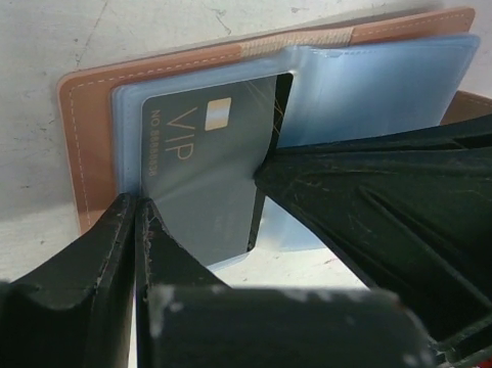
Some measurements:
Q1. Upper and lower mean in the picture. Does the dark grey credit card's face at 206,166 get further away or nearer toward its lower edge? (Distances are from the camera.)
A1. further away

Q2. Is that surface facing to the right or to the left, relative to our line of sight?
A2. right

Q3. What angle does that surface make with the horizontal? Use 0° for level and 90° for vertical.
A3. 3 deg

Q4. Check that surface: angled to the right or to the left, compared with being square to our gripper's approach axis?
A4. right

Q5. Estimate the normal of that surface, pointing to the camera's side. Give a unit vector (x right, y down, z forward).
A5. [0.53, 0.57, -0.63]

